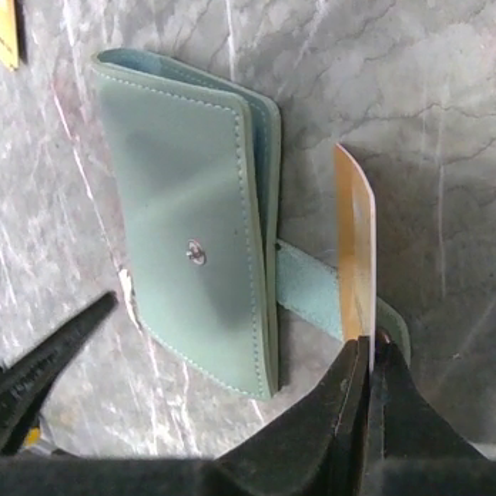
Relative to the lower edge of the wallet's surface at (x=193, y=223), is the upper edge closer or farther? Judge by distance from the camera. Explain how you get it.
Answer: Normal (right, down, forward): [-0.75, 0.37, -0.55]
Result: Closer.
